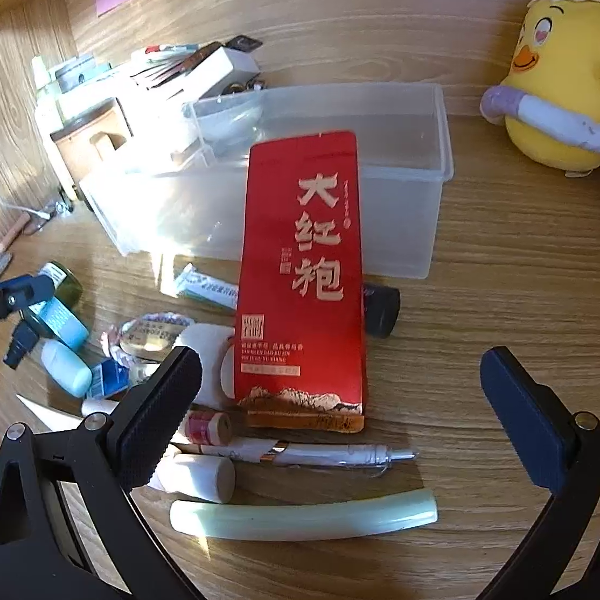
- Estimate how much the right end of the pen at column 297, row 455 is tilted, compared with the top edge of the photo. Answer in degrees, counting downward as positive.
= 3
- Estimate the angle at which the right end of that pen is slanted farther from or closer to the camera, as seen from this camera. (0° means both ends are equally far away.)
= 12 degrees closer
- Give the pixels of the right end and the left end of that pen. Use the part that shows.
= column 417, row 453 and column 177, row 440
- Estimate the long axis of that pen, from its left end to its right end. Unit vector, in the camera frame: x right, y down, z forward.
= [0.98, -0.02, -0.18]
